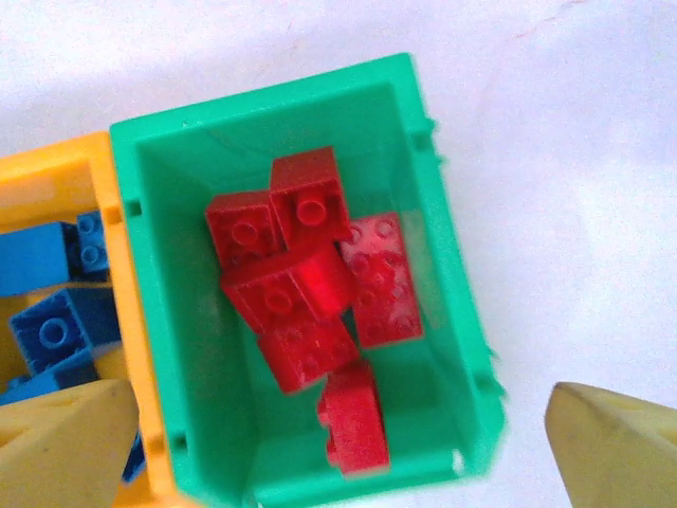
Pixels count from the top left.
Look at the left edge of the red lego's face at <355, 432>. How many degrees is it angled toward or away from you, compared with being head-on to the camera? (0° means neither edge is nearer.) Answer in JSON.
{"direction": "none", "degrees": 0}
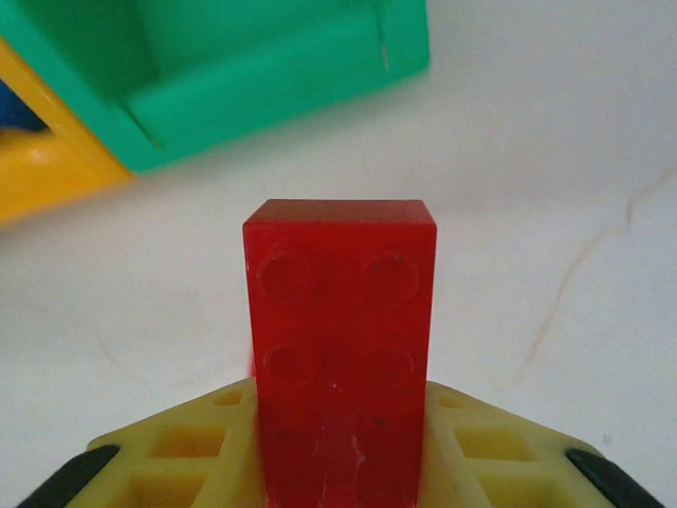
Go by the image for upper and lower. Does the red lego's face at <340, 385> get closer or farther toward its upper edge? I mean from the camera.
closer
